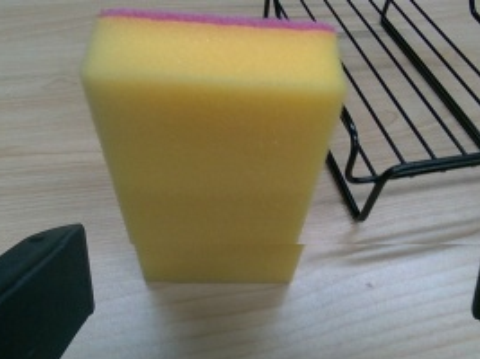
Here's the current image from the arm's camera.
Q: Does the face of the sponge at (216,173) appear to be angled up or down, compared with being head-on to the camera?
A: down
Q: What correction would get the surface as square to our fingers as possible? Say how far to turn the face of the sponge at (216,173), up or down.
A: turn it up by 36 degrees
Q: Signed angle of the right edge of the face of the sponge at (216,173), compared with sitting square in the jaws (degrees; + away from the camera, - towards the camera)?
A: 2
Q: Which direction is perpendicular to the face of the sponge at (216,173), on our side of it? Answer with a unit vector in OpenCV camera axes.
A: [0.02, 0.75, -0.67]
